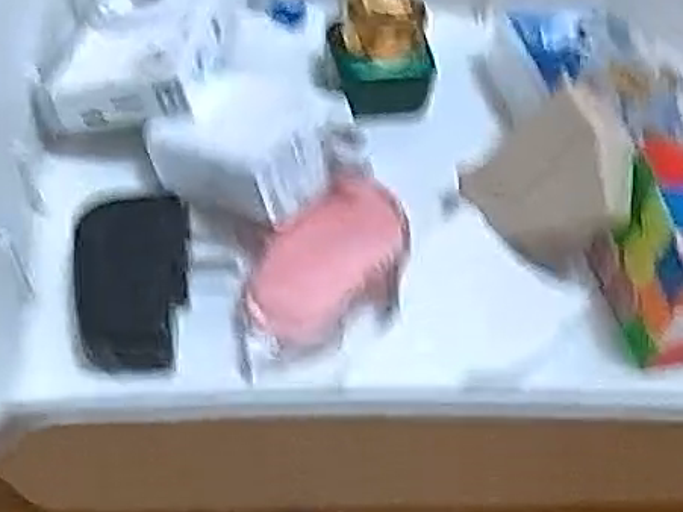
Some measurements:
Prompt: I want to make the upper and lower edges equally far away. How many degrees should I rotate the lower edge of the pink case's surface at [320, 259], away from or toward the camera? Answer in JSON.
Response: {"turn": "away", "degrees": 33}

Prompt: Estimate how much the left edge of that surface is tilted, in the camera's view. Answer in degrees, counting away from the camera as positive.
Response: -6

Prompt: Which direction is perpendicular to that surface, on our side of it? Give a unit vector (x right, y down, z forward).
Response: x=0.11, y=-0.54, z=-0.83

